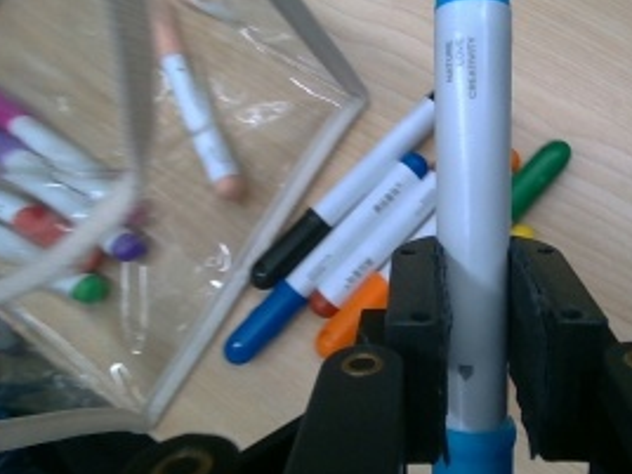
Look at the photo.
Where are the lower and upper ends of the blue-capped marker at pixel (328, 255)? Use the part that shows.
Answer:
(228, 360) and (421, 157)
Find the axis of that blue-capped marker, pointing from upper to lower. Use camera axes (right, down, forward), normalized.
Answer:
[-0.68, 0.73, 0.07]
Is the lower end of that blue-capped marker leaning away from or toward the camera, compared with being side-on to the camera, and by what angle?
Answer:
away by 5 degrees
